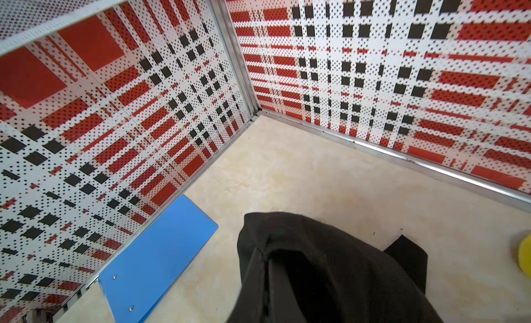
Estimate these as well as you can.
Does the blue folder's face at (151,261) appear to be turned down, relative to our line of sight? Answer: No.
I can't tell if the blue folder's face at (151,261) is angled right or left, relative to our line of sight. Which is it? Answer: Left.
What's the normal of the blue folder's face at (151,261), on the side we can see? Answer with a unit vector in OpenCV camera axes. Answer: [-0.20, -0.66, -0.72]
